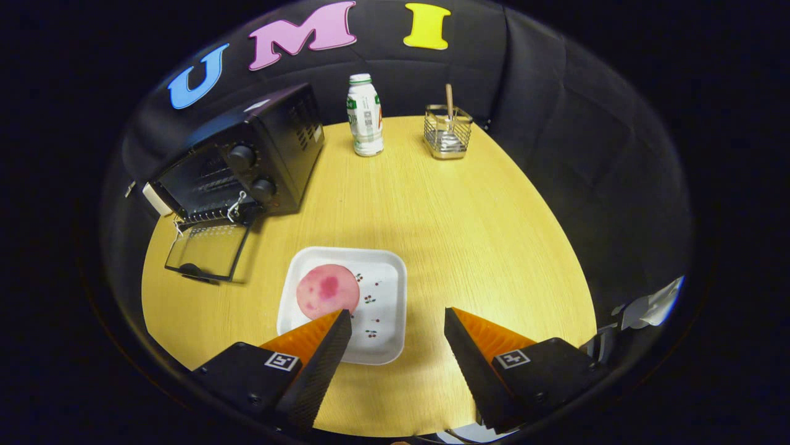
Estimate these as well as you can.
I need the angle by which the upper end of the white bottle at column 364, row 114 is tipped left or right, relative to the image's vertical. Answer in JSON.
{"direction": "left", "degrees": 6}
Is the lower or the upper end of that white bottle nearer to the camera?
The upper end.
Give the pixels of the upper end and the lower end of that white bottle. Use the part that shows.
column 360, row 73 and column 370, row 156
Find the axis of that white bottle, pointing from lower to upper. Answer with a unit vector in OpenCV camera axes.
x=-0.03, y=-0.62, z=-0.78
